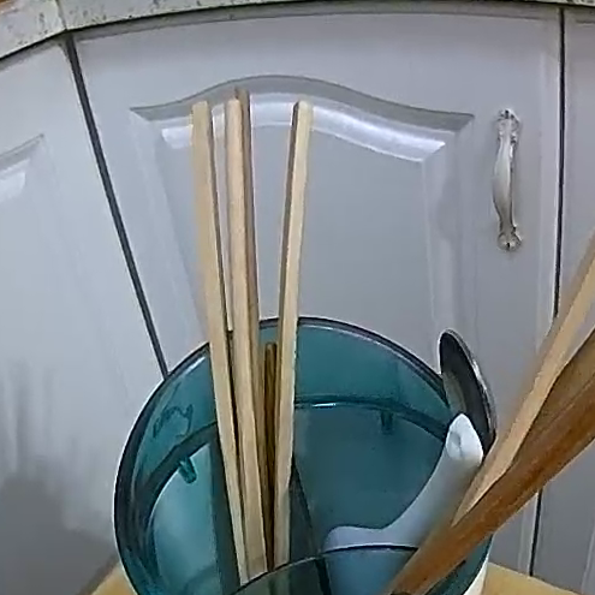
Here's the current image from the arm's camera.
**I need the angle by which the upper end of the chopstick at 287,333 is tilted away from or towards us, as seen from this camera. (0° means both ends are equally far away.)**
3 deg towards

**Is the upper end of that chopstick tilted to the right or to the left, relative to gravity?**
right

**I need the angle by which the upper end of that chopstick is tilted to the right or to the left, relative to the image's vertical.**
3 deg right

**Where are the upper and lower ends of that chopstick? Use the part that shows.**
301,100 and 278,568

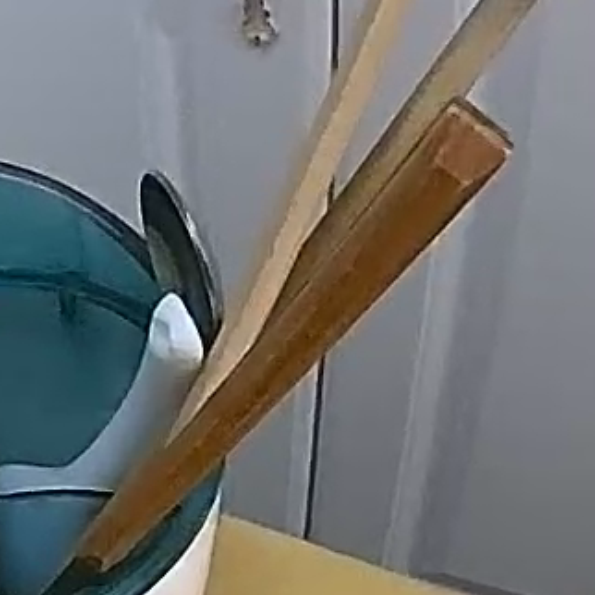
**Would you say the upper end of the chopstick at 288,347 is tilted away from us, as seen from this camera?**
no

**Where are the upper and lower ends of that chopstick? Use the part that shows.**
488,119 and 80,570

